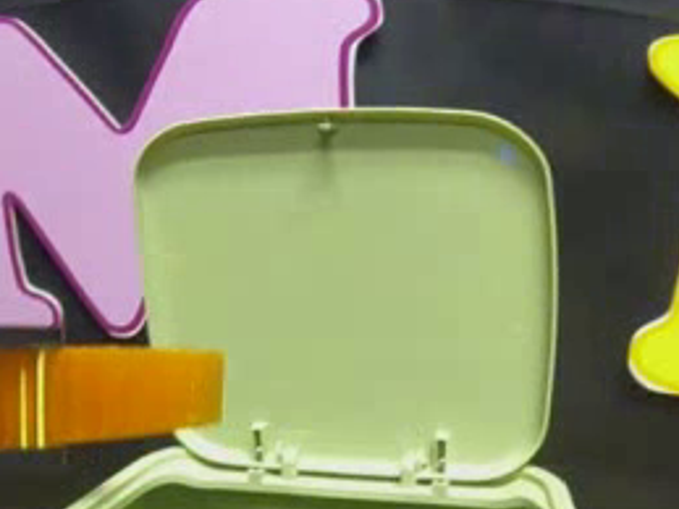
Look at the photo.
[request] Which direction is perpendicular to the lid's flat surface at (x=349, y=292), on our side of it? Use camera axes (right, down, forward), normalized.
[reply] [-0.18, 0.06, -0.98]
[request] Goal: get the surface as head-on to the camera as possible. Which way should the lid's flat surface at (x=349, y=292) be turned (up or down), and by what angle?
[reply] Turn it up by 6°
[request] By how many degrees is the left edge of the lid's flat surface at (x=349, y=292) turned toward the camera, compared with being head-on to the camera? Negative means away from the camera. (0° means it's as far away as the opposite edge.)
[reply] -10
